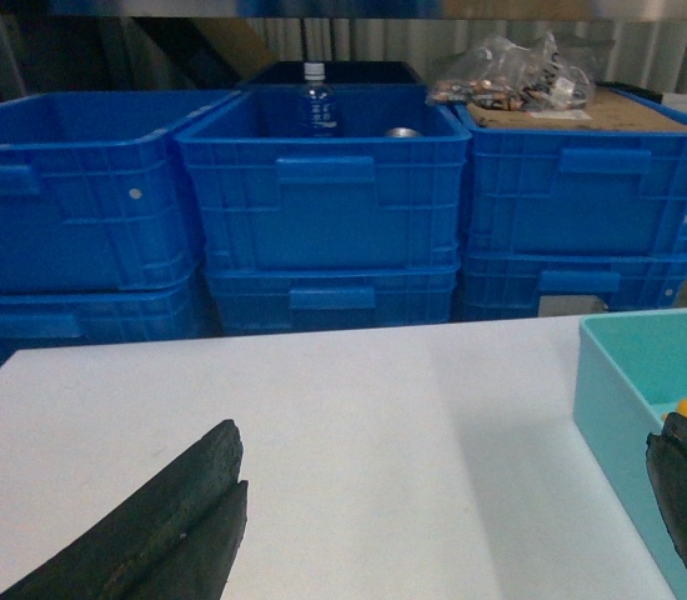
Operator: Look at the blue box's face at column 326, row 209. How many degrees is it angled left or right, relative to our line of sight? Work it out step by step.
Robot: Normal (right, down, forward): x=-0.02, y=0.53, z=-0.85
Result: 3° left
